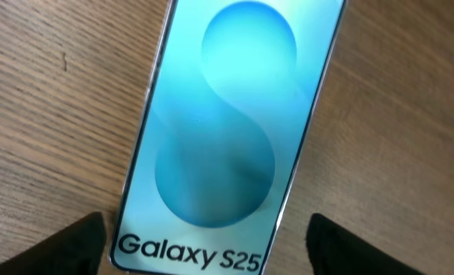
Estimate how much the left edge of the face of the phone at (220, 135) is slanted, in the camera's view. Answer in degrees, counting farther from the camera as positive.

-14

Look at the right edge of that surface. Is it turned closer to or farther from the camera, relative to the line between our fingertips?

Farther from the camera

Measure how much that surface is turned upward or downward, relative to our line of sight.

6° downward

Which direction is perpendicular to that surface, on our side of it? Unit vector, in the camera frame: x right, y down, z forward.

(0.27, 0.12, -0.96)

